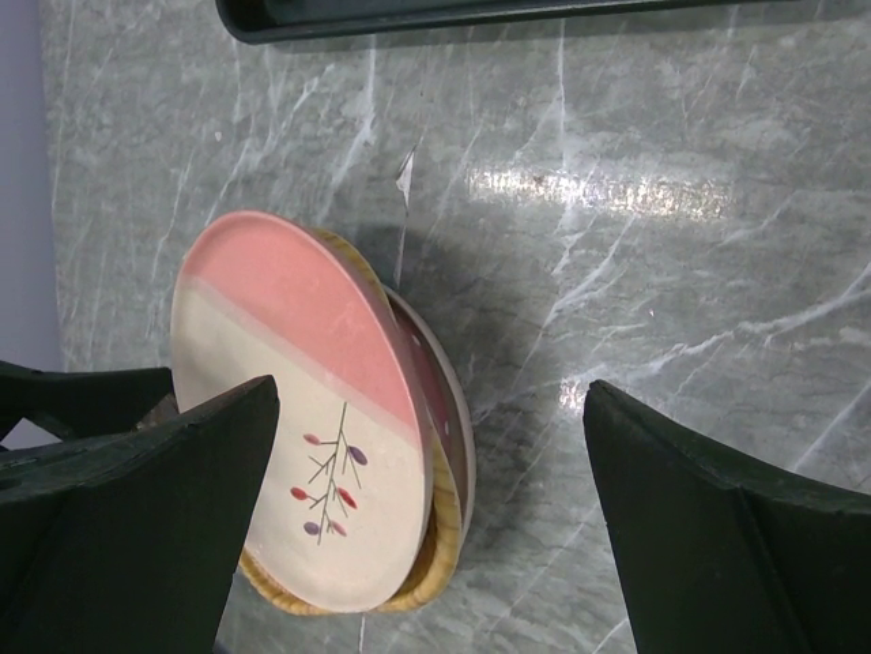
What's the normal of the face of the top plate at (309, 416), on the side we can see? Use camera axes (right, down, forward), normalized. [-0.63, 0.20, -0.75]
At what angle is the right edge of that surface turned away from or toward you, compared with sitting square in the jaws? 37° toward me.
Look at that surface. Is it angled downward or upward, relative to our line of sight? Downward.
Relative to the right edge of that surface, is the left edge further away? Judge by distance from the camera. Yep.
